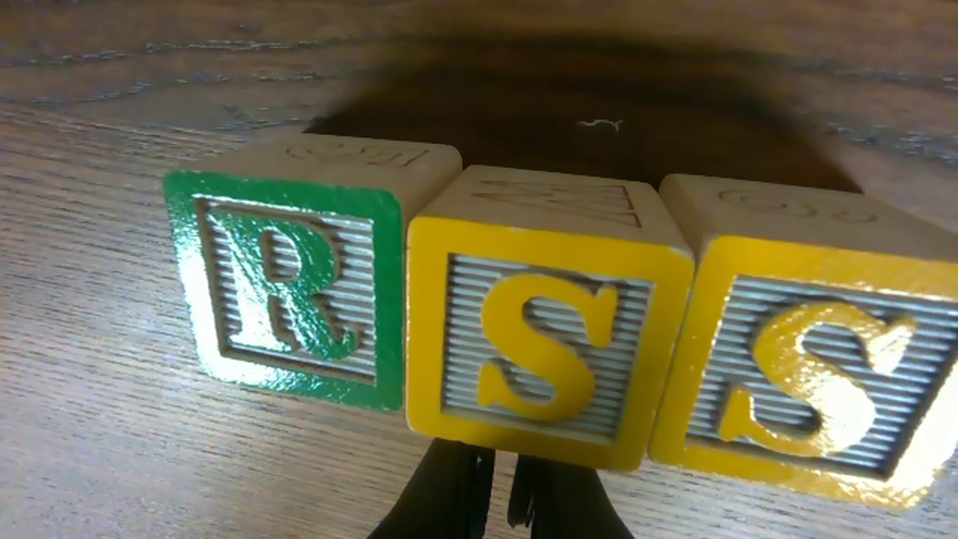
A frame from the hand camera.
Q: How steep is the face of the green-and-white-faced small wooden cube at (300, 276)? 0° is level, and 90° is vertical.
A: 1°.
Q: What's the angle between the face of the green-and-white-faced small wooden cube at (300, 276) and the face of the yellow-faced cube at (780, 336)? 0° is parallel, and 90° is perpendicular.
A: 1°.
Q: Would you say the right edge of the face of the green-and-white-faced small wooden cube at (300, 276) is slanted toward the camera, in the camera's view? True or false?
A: True.
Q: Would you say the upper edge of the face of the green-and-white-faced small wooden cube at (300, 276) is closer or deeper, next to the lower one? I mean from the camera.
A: Closer.
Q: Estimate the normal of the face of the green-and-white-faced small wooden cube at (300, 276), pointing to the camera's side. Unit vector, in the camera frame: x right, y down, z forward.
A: [-0.18, 0.40, -0.90]
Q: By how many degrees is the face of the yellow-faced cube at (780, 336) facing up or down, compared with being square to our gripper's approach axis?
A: 2° up.
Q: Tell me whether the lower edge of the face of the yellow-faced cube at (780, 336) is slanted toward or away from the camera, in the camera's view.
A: Away.
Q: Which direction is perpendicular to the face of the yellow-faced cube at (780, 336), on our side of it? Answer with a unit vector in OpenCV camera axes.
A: [-0.19, 0.38, -0.91]
